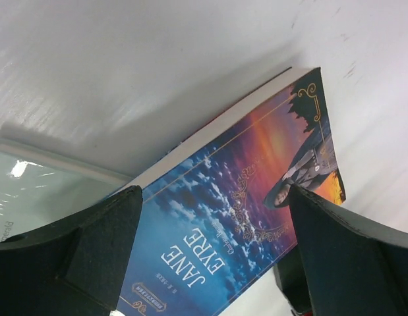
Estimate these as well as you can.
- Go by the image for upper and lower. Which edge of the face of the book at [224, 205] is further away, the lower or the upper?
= Lower.
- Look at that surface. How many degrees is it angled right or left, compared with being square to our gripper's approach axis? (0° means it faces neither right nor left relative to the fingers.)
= Right by 32 degrees.
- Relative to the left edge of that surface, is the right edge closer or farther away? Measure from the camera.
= Farther away.
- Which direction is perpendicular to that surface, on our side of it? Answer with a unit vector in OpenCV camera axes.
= x=0.44, y=0.33, z=-0.84
